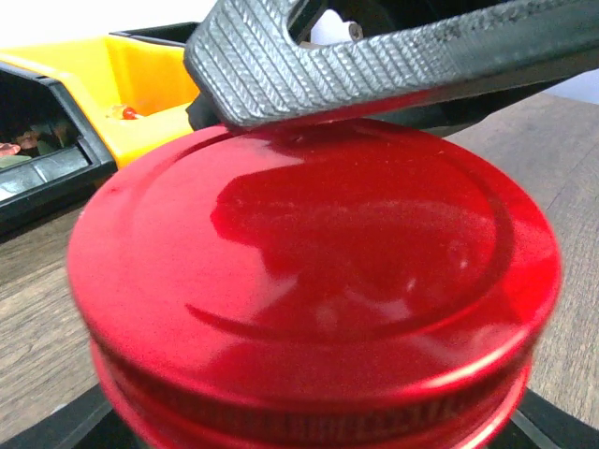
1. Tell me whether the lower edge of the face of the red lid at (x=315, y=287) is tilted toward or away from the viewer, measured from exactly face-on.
Toward
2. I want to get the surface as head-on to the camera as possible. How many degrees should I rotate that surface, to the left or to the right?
Turn it left by 4 deg
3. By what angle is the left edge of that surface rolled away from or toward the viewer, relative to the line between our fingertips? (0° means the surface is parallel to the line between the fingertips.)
Toward by 3 deg
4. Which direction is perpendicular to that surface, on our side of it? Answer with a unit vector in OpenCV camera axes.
[0.03, -0.71, -0.70]
